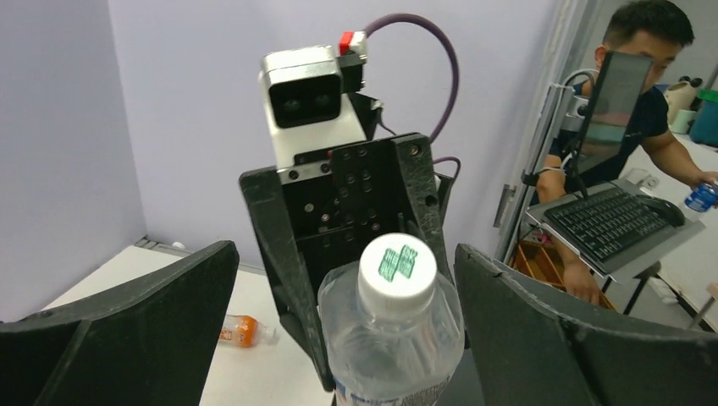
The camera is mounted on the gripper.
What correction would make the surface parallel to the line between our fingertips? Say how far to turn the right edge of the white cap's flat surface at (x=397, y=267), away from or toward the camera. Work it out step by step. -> Normal (right, down, forward): (-0.04, -0.62, -0.78)
Line between the fingertips: (1.00, 0.01, -0.01)
Result: turn it 2 degrees away from the camera
